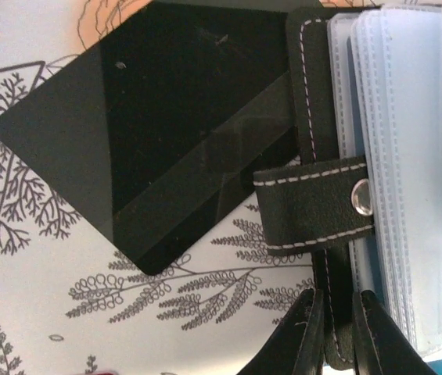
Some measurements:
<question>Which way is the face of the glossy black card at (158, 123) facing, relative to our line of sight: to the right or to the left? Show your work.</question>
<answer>Normal (right, down, forward): (-0.11, 0.10, -0.99)
Result: to the left</answer>
